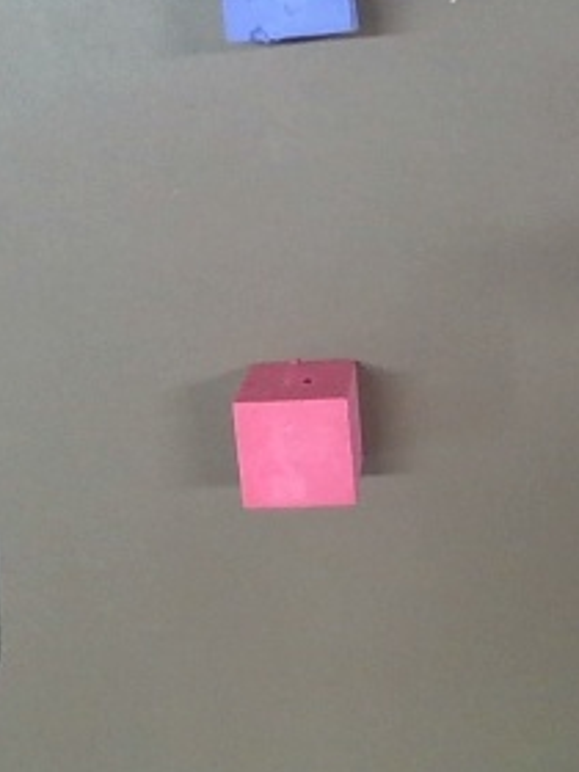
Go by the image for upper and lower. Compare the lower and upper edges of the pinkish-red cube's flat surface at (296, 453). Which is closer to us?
Upper
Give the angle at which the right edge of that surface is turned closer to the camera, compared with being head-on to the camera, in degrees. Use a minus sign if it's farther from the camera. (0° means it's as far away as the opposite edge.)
7
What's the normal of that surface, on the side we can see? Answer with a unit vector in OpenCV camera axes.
x=-0.12, y=0.34, z=-0.93
